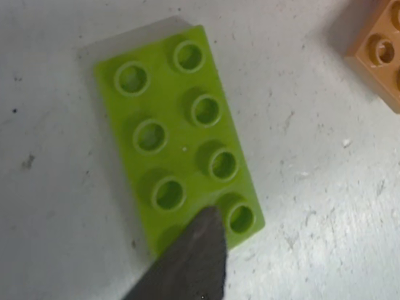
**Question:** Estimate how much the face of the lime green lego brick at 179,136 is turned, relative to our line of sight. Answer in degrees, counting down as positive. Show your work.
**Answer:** Normal (right, down, forward): x=0.23, y=0.10, z=-0.97
Result: 5

